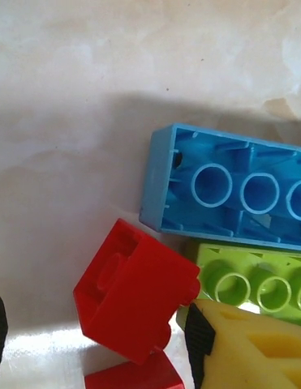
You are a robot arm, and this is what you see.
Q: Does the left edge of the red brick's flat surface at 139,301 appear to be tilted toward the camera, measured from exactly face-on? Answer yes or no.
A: yes
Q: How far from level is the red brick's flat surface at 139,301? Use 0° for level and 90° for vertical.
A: 4 degrees
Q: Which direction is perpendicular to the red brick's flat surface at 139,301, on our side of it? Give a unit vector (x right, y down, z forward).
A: (0.24, 0.05, -0.97)
